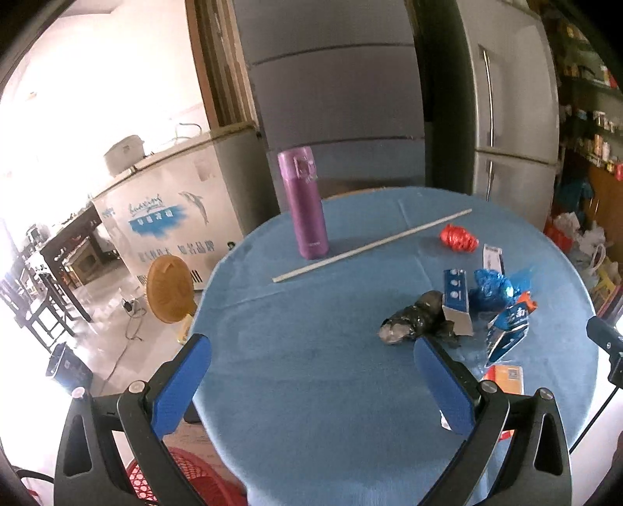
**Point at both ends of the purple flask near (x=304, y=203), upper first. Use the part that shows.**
(x=291, y=149) and (x=317, y=258)

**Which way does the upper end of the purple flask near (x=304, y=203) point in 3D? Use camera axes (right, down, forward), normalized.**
x=-0.20, y=-0.80, z=-0.57

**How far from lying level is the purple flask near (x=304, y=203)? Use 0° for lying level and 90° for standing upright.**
87°

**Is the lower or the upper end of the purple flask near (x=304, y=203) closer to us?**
Upper

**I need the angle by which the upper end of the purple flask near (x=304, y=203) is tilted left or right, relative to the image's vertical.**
14° left

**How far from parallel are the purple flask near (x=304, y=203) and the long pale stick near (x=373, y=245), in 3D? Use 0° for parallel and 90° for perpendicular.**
87°

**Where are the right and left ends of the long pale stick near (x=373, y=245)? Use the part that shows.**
(x=471, y=209) and (x=273, y=281)

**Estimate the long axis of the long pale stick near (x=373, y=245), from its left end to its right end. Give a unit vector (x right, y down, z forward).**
x=0.92, y=-0.32, z=0.21

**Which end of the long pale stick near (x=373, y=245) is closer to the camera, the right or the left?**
Left

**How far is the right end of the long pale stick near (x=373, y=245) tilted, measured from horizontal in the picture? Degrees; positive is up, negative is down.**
20

